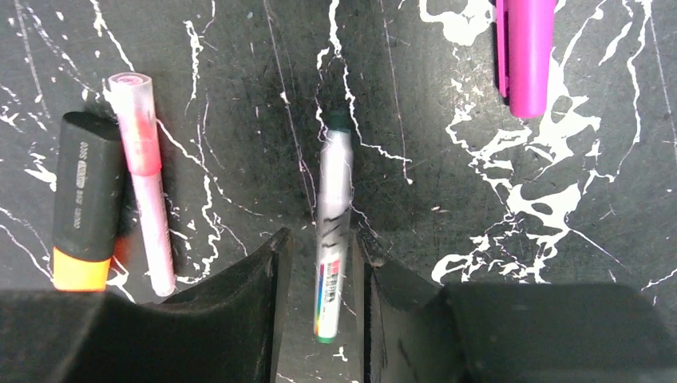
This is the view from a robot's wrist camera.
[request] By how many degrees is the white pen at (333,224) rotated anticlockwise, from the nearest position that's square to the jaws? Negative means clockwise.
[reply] -4
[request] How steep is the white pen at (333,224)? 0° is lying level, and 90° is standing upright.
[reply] 5°.
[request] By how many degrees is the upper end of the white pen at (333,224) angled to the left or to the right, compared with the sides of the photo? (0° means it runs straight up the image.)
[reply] Right by 4°.
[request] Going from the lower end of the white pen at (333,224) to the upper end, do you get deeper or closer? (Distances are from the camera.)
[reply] Closer.
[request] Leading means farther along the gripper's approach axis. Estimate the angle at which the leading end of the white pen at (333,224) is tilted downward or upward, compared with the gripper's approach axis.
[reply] Up by 70°.
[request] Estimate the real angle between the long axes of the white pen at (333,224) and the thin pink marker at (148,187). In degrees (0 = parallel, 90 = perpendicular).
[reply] 10°.
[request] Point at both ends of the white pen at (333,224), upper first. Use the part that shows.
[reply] (341,112) and (324,342)
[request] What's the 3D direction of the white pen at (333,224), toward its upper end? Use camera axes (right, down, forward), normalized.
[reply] x=0.07, y=-0.87, z=-0.49
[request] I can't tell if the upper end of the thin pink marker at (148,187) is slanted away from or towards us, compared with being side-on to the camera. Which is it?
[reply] Towards.
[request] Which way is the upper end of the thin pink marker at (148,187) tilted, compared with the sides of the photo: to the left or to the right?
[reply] Left.
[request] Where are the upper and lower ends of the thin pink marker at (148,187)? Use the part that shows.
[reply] (130,72) and (166,295)
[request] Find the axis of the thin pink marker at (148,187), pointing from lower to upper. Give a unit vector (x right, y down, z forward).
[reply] x=0.19, y=-0.79, z=-0.58
